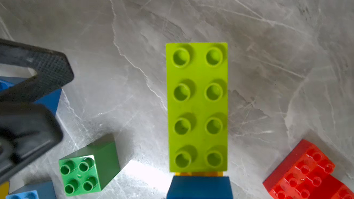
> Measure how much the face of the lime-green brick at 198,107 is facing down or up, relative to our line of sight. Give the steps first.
Normal (right, down, forward): (-0.11, 0.02, -0.99)
Result: down by 3 degrees
